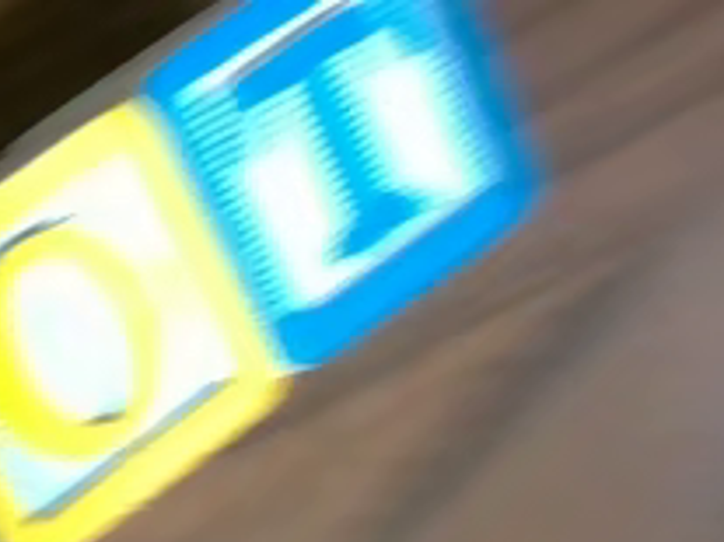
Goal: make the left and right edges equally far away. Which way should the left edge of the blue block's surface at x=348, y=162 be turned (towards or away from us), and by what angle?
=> turn it away from us by 39°
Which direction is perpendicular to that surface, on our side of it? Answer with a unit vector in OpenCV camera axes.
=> (0.63, -0.07, -0.77)
